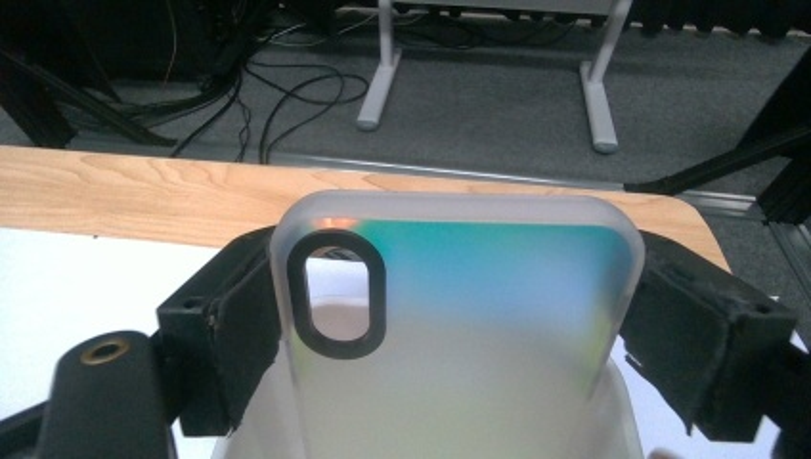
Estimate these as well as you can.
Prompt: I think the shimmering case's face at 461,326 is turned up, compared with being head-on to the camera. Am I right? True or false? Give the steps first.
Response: Normal (right, down, forward): x=0.00, y=0.42, z=-0.91
Result: false

